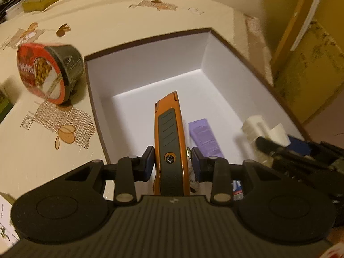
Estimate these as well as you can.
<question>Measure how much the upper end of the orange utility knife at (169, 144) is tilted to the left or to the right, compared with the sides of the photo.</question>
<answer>To the left by 3 degrees</answer>
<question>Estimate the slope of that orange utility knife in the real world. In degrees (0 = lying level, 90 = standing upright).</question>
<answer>3 degrees</answer>
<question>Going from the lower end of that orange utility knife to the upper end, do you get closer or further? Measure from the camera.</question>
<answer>Further</answer>
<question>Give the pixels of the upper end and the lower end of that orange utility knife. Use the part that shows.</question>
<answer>(167, 91) and (172, 196)</answer>
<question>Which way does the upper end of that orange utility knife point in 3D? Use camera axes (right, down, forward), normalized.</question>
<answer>x=-0.05, y=-0.87, z=0.48</answer>
